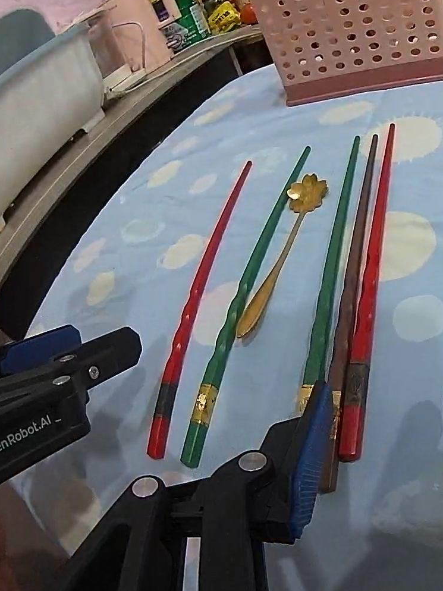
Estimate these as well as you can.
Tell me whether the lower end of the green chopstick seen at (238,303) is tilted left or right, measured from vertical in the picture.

Left

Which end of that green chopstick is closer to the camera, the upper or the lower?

Lower

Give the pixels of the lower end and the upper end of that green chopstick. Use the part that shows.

(188,467) and (308,146)

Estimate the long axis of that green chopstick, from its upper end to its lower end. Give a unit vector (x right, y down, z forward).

[-0.34, 0.80, -0.50]

